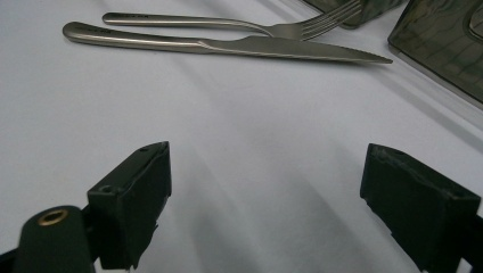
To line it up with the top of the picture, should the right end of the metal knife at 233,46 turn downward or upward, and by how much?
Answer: Turn it 4 deg up
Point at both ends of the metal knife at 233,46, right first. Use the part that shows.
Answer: 392,57 and 64,36
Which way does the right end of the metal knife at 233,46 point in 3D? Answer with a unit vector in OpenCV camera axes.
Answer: (0.99, 0.09, -0.07)
